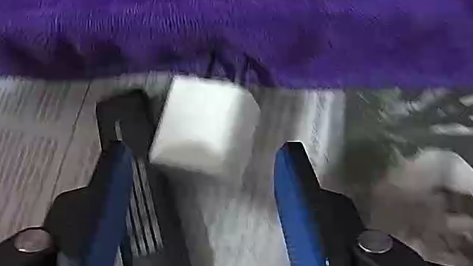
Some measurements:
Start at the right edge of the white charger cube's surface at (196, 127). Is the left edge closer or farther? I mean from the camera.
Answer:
Farther.
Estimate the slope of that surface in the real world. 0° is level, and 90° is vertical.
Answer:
6°.
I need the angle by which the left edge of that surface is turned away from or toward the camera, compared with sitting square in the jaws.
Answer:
Away by 22°.
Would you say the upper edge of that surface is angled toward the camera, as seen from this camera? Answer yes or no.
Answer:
No.
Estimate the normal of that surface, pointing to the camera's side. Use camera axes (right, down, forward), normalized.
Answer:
x=-0.31, y=-0.28, z=-0.91
